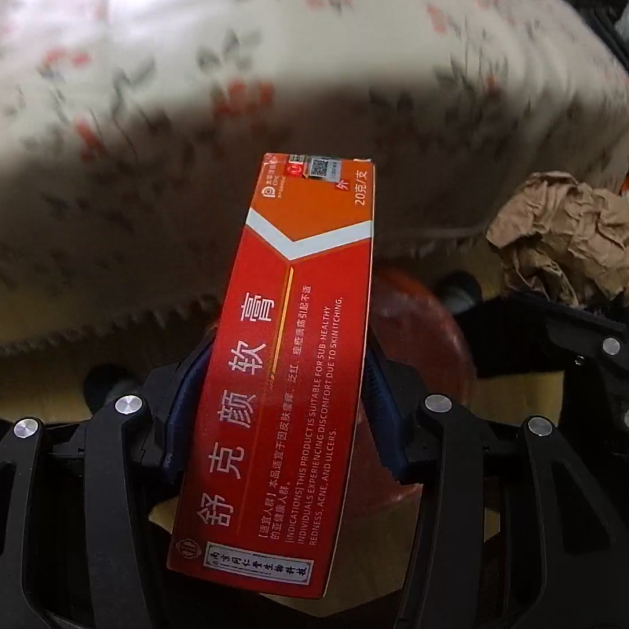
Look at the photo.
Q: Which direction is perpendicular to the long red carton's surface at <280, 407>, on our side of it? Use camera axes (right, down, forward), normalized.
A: (0.04, -0.37, -0.93)
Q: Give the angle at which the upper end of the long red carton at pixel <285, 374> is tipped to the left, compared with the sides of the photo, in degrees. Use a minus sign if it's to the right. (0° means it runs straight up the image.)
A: -10
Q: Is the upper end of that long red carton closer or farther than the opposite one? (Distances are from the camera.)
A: farther
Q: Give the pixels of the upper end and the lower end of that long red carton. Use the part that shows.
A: <319, 151> and <244, 590>
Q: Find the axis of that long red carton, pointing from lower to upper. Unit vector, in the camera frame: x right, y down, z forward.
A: (0.12, -0.92, 0.37)
